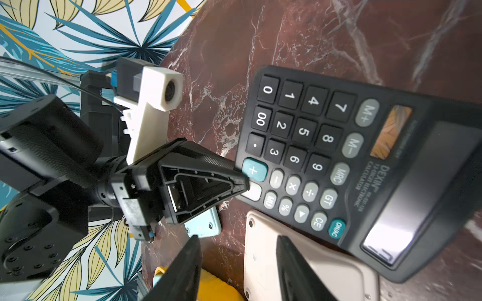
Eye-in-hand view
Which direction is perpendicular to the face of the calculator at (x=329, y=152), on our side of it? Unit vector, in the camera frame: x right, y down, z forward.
[-0.38, 0.29, -0.88]
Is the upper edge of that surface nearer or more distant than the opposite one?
nearer
